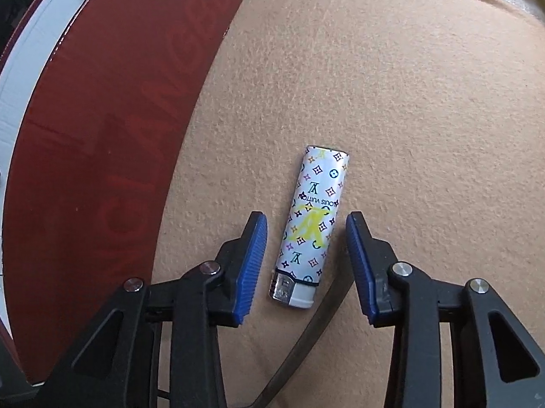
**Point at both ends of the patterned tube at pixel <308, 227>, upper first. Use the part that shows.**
<325, 147> and <289, 305>

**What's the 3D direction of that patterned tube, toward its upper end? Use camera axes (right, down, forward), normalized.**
[0.24, -0.97, 0.01]

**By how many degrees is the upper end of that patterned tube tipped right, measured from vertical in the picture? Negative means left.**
13

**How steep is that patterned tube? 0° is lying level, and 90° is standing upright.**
1 degree

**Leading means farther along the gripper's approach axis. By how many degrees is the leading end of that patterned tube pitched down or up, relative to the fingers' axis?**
61 degrees up

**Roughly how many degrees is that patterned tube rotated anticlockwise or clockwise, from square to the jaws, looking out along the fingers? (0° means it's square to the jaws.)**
14 degrees clockwise

